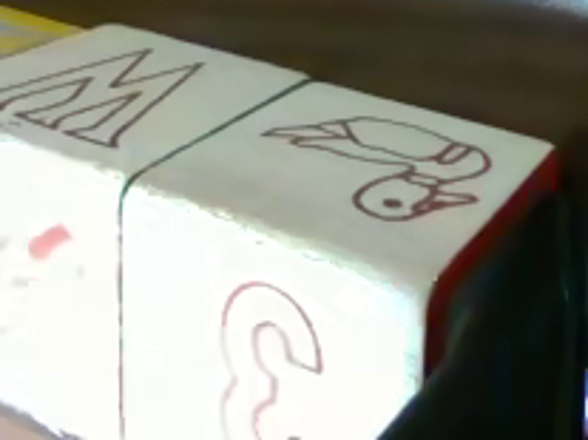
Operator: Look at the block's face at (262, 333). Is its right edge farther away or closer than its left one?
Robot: Closer
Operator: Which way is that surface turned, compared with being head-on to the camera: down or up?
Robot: Down
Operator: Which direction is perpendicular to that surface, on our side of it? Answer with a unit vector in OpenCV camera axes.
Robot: (-0.56, 0.39, -0.73)
